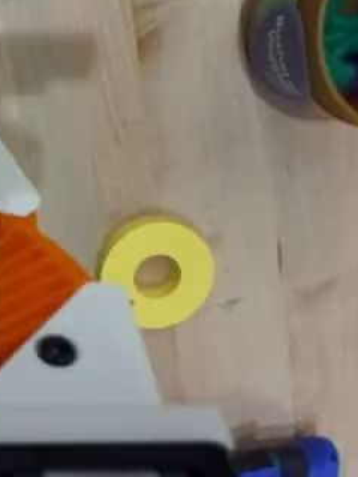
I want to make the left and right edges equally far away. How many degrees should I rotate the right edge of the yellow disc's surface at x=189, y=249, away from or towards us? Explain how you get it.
Normal (right, down, forward): [0.39, 0.31, -0.87]
Result: Turn it towards us by 25 degrees
